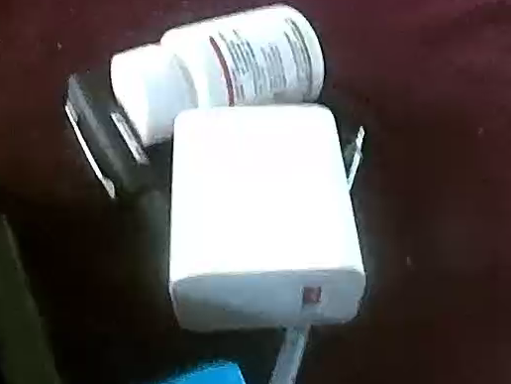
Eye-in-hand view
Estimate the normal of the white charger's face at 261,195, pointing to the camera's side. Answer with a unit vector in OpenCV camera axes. (0.04, -0.63, -0.77)
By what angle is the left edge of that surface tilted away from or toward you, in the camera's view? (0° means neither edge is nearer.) 4 degrees toward me.
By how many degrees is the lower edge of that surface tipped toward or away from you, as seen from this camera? 39 degrees toward me.
